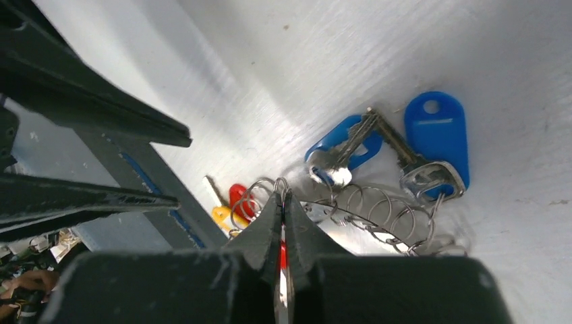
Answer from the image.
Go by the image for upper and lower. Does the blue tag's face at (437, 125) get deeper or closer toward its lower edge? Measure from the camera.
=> deeper
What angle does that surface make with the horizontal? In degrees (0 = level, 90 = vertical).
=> 5 degrees
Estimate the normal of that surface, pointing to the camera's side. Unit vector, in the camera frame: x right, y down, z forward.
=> (-0.49, 0.44, -0.75)
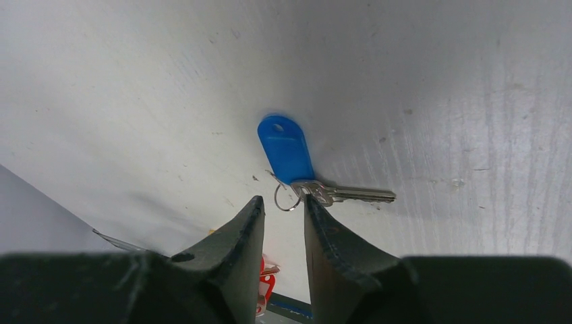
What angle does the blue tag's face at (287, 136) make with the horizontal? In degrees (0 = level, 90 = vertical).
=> 7 degrees
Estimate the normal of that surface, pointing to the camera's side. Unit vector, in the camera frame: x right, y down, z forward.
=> (-0.41, 0.63, -0.65)
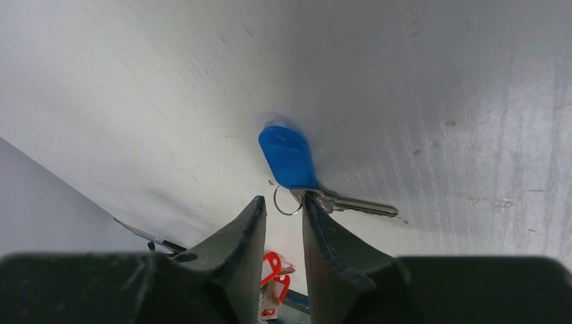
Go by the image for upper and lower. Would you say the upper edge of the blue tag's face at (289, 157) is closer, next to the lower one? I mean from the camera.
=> yep
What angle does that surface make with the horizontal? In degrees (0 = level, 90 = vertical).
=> 4 degrees
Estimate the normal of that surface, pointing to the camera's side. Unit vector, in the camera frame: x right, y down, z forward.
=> (-0.40, 0.72, -0.56)
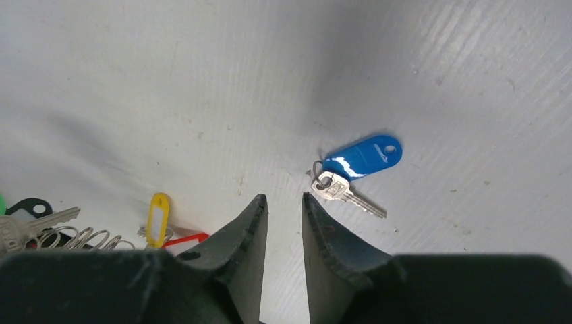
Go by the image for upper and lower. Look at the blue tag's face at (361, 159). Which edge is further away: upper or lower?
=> lower
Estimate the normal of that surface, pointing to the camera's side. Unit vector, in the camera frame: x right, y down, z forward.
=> (-0.32, 0.54, -0.78)
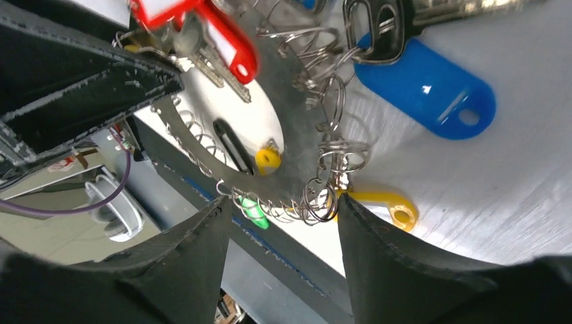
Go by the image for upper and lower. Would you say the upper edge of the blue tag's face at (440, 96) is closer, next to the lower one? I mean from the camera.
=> yep
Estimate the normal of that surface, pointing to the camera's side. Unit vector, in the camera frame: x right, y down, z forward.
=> (-0.56, 0.53, -0.64)
